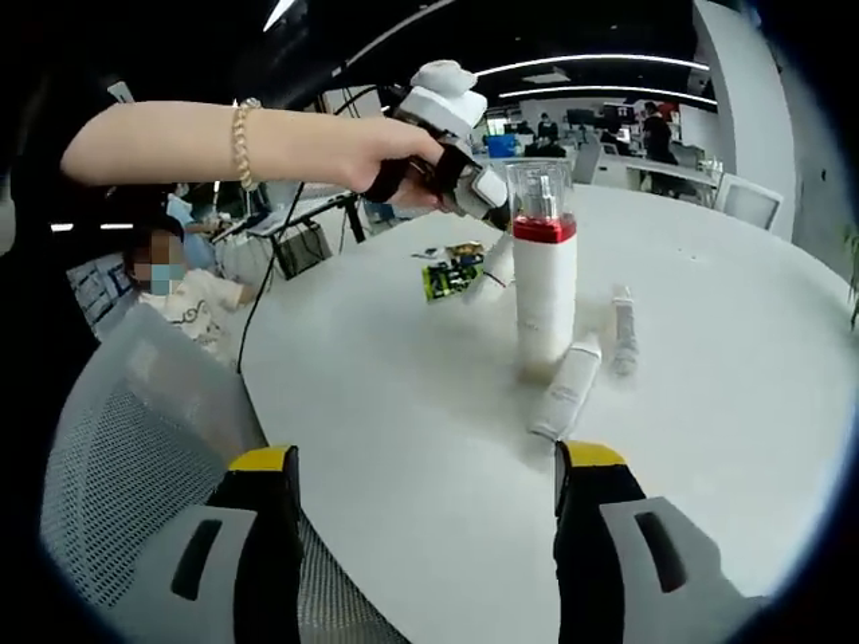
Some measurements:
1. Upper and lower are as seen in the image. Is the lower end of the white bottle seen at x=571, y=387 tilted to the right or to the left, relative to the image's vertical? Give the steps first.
Ends: lower x=543, y=439; upper x=594, y=334
Result: to the left
